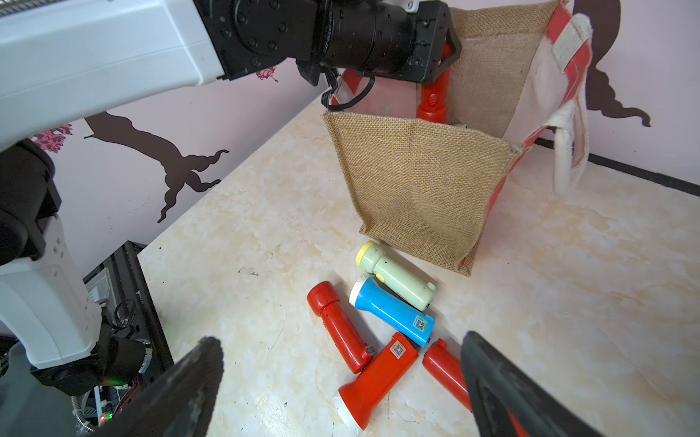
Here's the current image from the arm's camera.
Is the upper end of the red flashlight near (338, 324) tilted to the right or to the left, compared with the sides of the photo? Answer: left
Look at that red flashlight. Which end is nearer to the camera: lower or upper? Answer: lower
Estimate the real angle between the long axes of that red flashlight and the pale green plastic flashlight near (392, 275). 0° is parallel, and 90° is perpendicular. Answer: 13°
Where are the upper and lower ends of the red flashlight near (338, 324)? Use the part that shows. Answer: (315, 285) and (363, 367)
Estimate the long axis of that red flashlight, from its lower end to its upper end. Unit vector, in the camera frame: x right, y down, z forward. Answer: x=-0.57, y=-0.66, z=0.49
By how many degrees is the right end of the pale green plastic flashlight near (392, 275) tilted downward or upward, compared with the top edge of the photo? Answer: down by 40°
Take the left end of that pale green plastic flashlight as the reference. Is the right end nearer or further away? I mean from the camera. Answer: nearer
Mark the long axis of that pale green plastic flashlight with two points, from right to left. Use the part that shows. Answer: (428, 304) and (360, 248)
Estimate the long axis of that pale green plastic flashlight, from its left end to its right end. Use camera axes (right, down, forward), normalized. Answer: x=0.74, y=0.53, z=-0.41
